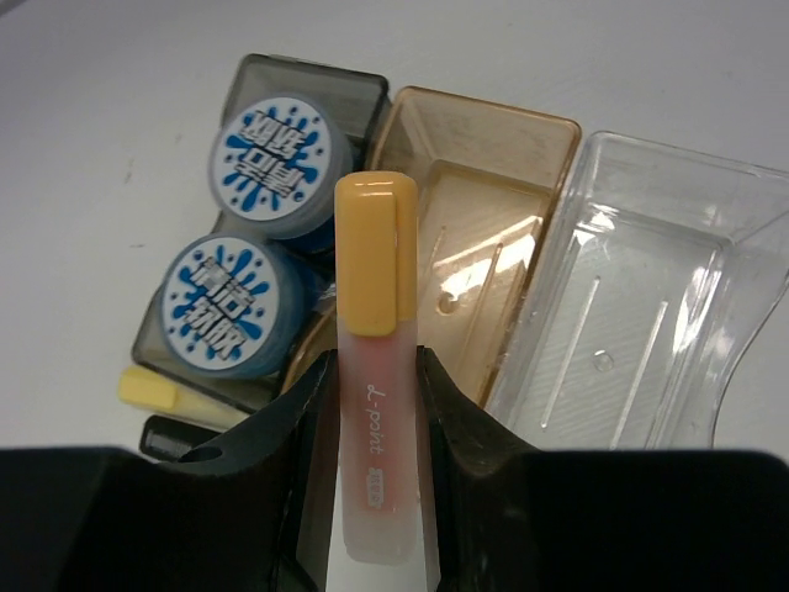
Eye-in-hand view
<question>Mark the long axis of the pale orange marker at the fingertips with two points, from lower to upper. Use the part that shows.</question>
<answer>377,563 and 376,172</answer>
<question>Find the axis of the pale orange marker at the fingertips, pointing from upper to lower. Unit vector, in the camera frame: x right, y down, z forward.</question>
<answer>[-0.01, 0.98, 0.20]</answer>
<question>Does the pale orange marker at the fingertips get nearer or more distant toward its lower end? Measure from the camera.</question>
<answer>more distant</answer>
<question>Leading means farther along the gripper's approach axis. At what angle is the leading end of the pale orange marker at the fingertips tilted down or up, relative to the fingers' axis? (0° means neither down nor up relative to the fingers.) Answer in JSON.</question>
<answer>{"direction": "up", "degrees": 52}</answer>
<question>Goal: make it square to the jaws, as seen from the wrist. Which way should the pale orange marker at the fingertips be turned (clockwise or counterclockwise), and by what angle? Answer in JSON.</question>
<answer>{"turn": "counterclockwise", "degrees": 1}</answer>
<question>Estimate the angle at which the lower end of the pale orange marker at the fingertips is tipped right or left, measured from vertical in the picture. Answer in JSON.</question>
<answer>{"direction": "none", "degrees": 0}</answer>
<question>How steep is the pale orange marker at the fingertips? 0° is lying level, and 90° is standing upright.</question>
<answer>21°</answer>
